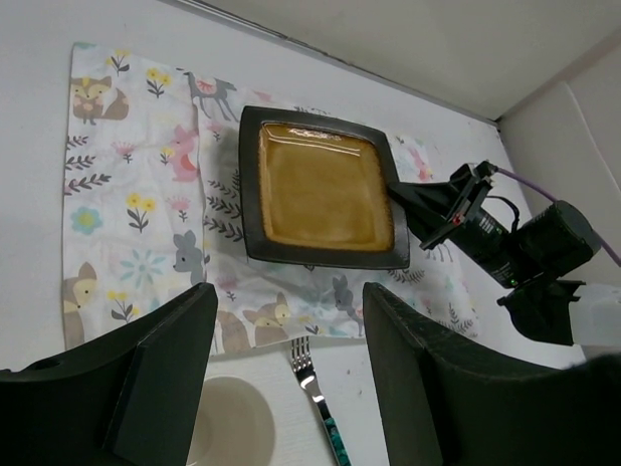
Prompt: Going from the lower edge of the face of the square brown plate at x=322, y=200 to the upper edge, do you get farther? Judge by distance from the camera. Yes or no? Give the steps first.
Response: Normal (right, down, forward): (0.37, -0.43, -0.82)
Result: yes

